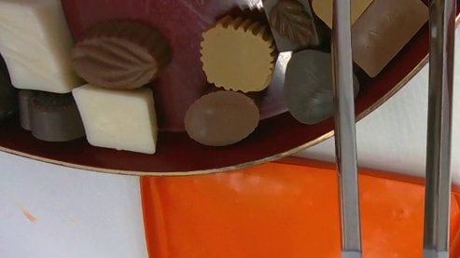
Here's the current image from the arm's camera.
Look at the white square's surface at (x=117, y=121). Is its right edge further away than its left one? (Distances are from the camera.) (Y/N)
N
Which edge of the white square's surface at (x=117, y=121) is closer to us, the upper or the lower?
upper
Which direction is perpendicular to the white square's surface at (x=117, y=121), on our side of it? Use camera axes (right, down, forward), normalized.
[-0.20, 0.46, -0.87]
